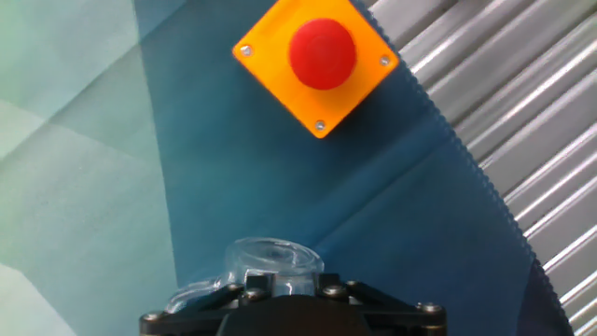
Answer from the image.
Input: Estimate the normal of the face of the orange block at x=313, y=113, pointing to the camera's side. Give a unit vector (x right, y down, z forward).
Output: x=0.10, y=0.21, z=-0.97
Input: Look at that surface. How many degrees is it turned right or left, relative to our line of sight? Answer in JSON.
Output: {"direction": "right", "degrees": 8}
